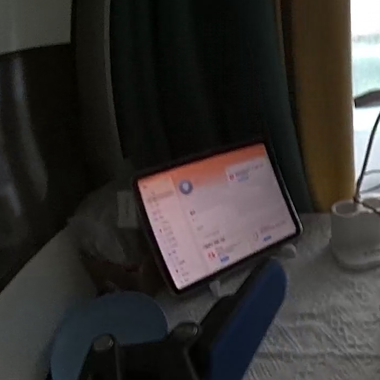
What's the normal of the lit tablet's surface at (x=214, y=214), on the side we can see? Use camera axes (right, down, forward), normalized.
[0.22, -0.19, -0.96]
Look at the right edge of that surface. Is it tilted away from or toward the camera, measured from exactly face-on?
away from the camera
